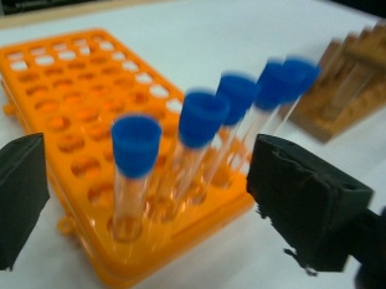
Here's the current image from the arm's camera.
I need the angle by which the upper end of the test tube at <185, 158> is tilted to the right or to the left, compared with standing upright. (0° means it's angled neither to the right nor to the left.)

right by 2 degrees

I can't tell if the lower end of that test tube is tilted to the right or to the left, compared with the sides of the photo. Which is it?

left

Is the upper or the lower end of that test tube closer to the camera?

upper

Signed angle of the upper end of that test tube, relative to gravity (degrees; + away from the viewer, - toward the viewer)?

-3

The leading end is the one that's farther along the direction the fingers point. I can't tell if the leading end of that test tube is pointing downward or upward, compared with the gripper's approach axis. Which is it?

down

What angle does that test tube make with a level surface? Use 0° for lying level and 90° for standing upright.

86 degrees

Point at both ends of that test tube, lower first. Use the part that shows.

<160, 222> and <210, 93>

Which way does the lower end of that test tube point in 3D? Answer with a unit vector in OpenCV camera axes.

[-0.25, 0.64, 0.73]

